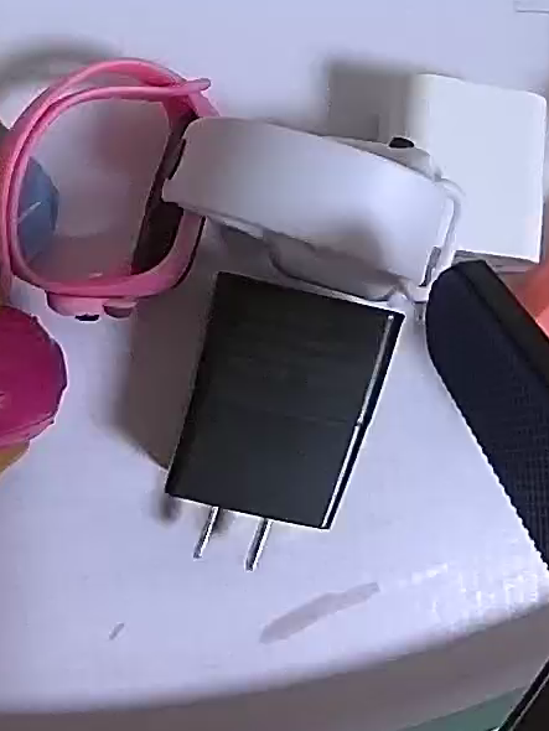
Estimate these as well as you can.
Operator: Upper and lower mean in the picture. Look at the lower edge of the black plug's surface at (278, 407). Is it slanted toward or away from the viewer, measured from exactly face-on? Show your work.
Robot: Normal (right, down, forward): [0.09, 0.10, -0.99]
Result: Away.
